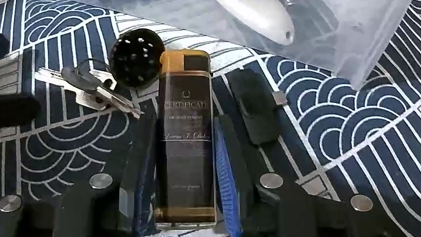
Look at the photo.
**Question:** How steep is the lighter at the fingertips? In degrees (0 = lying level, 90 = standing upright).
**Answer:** 6°

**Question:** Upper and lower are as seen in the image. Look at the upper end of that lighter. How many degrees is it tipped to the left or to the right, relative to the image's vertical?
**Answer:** 1° left

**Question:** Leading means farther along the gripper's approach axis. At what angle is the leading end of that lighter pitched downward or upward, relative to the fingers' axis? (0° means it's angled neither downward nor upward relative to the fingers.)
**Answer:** 41° up

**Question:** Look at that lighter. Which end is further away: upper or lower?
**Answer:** Upper

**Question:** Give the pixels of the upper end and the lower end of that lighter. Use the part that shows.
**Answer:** x=184, y=49 and x=186, y=223

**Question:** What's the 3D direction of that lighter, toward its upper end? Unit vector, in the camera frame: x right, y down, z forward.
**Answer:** x=-0.05, y=-0.93, z=0.37

